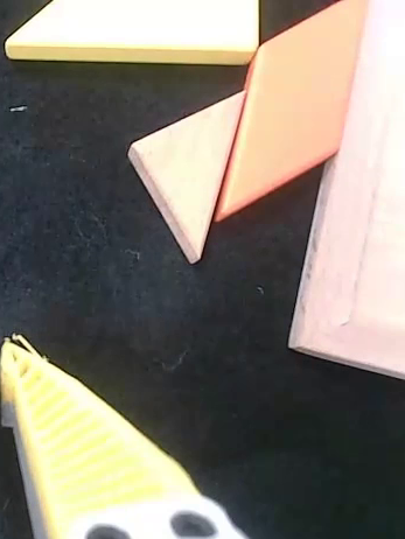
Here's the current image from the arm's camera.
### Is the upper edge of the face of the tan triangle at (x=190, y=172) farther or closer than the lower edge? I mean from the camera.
farther

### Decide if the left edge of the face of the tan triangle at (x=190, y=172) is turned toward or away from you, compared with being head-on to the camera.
toward

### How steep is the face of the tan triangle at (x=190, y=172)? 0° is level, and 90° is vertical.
2°

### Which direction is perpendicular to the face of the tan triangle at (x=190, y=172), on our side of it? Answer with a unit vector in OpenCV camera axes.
x=0.29, y=-0.17, z=-0.94

